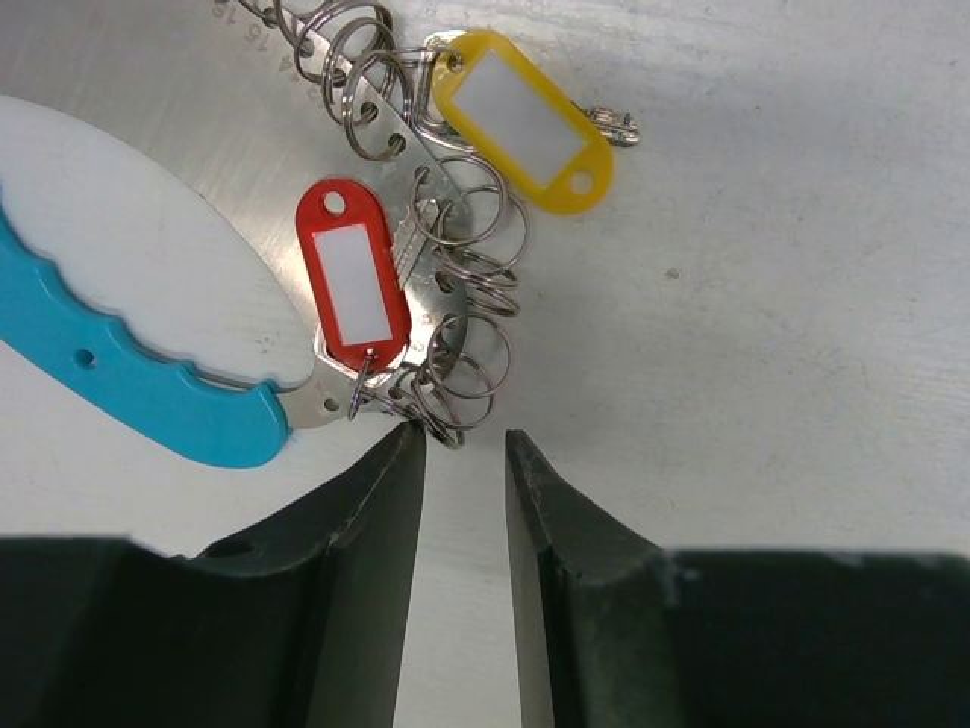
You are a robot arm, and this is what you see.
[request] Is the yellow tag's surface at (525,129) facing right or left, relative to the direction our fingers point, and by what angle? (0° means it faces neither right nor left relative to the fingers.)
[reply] 3 degrees left
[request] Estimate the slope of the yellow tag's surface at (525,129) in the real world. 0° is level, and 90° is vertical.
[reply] 2 degrees
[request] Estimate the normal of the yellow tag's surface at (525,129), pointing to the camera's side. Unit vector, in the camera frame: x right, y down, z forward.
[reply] [-0.05, 0.38, -0.92]
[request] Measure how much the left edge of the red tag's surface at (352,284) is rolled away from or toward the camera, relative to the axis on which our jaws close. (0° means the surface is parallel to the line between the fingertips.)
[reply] 2 degrees away
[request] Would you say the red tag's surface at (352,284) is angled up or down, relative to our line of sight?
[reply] down
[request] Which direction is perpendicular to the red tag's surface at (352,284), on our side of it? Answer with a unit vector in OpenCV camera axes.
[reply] [-0.05, 0.34, -0.94]
